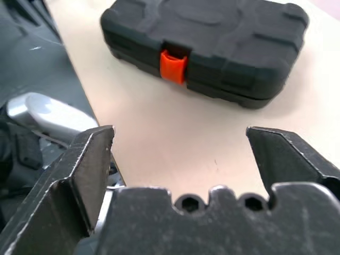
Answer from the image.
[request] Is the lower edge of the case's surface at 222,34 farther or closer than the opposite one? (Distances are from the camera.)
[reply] closer
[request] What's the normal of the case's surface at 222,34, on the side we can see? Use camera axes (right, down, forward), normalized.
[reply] (-0.03, -0.46, -0.89)
